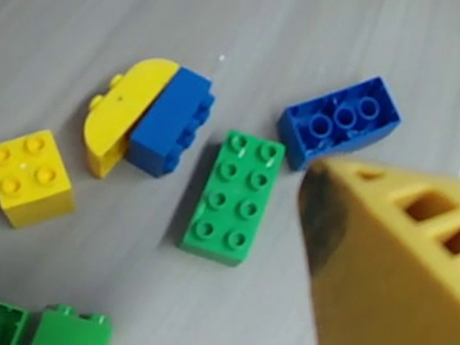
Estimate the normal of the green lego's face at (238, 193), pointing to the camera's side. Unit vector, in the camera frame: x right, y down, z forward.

x=0.17, y=-0.35, z=-0.92

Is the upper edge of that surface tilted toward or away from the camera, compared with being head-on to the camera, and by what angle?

19° away

